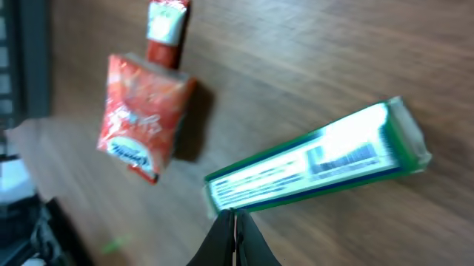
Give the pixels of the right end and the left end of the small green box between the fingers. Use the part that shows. <421, 132> and <206, 199>
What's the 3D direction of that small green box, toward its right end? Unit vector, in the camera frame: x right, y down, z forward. x=0.70, y=-0.37, z=-0.62
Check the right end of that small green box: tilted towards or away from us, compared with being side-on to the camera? Towards.
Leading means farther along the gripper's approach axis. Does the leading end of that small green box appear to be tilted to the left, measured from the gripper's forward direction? Yes.
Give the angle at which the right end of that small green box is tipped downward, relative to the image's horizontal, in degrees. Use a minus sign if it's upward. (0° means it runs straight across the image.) -17
